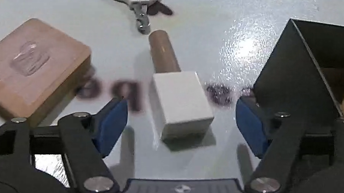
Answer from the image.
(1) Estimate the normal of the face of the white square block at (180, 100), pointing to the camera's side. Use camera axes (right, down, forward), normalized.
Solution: [0.17, -0.60, -0.78]
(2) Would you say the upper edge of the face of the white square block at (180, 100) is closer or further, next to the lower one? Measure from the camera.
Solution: Further.
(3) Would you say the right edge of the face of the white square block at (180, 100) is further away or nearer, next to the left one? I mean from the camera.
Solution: Further away.
